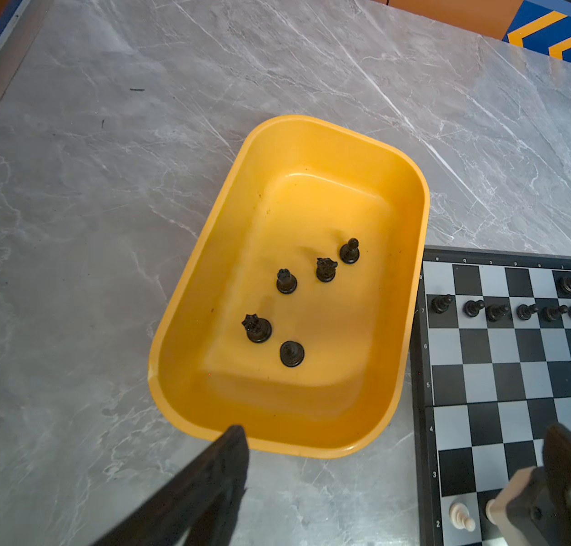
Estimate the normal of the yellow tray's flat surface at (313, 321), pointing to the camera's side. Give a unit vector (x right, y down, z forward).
(-0.06, -0.33, -0.94)
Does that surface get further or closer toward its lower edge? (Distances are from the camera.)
closer
